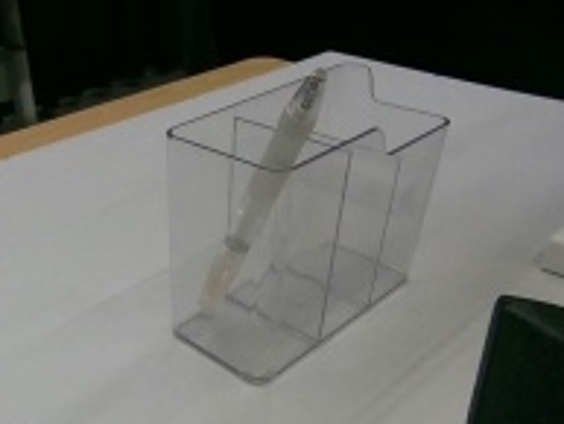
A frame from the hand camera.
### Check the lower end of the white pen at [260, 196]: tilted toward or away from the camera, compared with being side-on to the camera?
away from the camera

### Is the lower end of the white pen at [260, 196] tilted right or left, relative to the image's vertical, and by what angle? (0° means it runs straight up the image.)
left by 26°

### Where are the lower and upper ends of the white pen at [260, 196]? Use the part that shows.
[204, 310] and [322, 69]

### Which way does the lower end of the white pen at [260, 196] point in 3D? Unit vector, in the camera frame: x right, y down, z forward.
[-0.37, 0.71, 0.60]

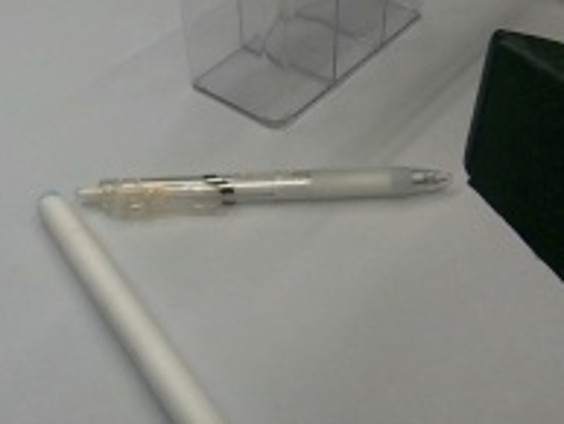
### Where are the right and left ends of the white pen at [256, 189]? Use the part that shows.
[448, 176] and [77, 201]

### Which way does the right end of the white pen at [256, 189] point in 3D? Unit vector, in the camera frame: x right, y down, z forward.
[1.00, -0.08, 0.02]

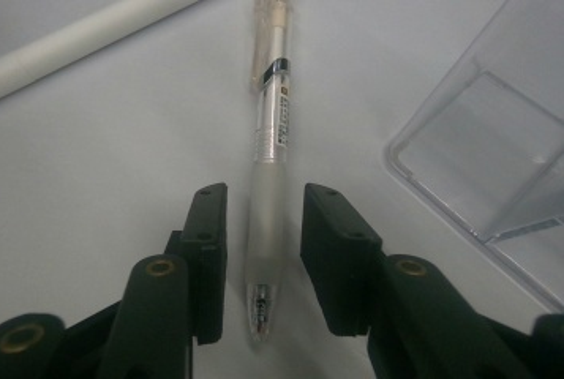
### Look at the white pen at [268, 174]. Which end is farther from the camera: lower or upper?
the upper end

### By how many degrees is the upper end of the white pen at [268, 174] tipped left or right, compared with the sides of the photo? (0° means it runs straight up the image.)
right by 3°

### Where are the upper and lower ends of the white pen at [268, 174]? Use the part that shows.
[276, 0] and [260, 340]

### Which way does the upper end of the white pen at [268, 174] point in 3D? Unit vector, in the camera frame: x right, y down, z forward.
[0.03, -0.94, 0.34]

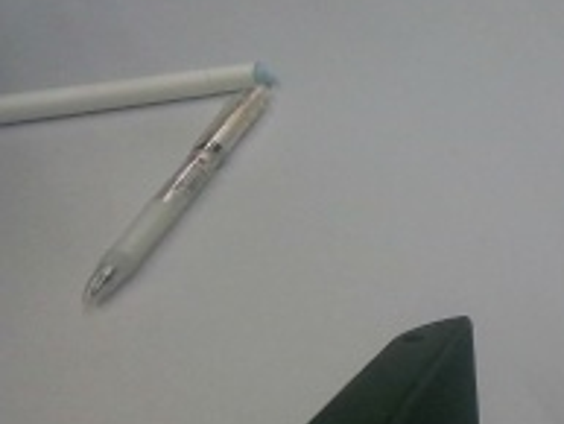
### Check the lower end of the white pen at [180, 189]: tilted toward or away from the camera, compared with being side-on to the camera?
toward the camera

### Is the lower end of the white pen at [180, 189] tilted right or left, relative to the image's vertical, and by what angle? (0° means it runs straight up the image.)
left by 39°

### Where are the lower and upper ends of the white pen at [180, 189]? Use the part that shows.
[87, 303] and [265, 84]

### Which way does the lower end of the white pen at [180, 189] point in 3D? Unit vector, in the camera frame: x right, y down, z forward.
[-0.42, 0.70, -0.58]

